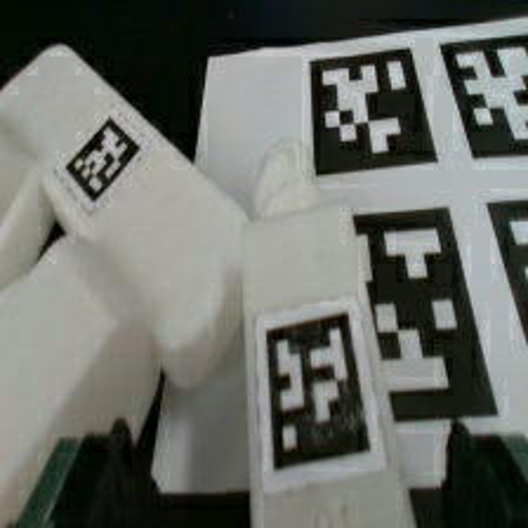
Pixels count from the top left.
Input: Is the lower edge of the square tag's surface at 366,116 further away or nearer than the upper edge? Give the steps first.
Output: Normal (right, down, forward): (-0.10, -0.66, -0.74)
Result: Nearer.
